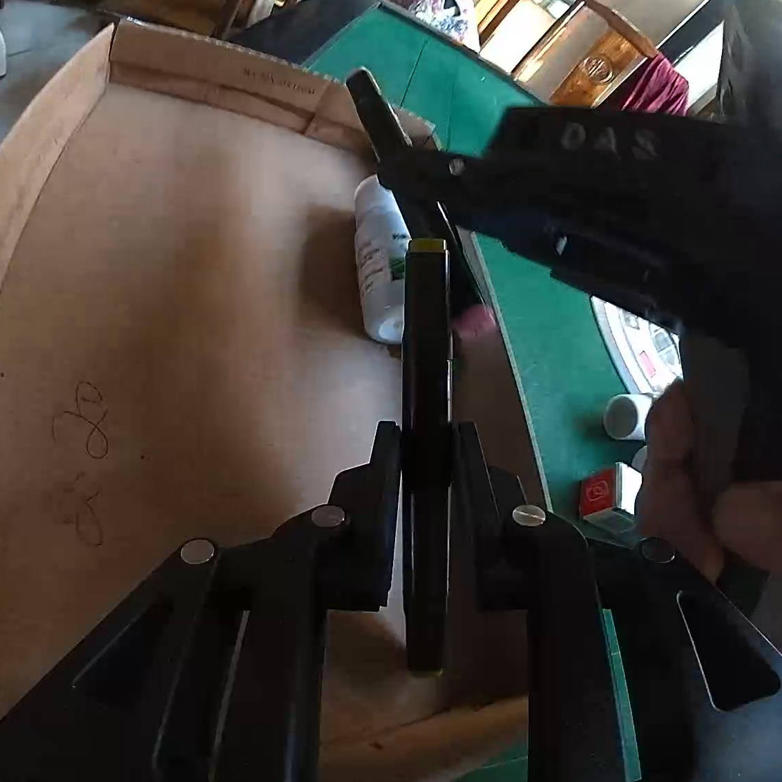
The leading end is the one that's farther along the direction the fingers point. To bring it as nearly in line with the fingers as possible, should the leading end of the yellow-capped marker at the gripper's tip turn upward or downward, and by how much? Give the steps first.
Ends: upper x=426, y=237; lower x=426, y=673
Axis, lower to upper (right, down, forward): [0.02, -0.99, 0.16]
Fingers: [0.06, -0.38, 0.92]
Result: turn it down by 58 degrees
